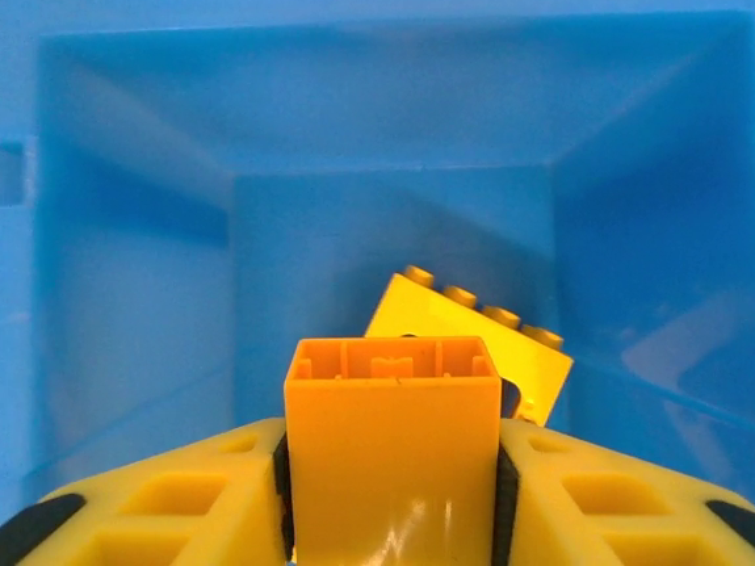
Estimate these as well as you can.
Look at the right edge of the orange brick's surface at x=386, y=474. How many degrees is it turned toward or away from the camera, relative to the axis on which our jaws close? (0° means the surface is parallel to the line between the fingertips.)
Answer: away from the camera by 1°
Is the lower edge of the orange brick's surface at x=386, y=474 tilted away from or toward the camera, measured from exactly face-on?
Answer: away from the camera
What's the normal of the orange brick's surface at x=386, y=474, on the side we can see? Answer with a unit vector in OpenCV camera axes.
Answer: (-0.01, 0.26, -0.97)
